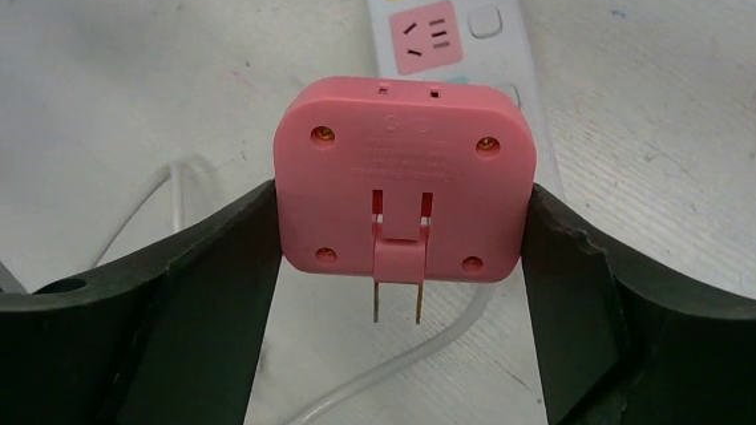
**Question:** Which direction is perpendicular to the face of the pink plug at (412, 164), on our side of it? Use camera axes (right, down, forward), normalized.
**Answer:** x=-0.09, y=0.56, z=-0.83

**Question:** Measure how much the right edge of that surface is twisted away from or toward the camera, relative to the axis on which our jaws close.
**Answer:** Toward the camera by 1°.

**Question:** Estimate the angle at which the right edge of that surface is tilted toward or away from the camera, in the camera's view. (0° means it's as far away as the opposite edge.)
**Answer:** Toward the camera by 2°.

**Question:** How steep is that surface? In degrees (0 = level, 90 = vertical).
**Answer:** 37°.

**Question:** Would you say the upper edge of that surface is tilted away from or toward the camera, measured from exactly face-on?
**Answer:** Toward the camera.

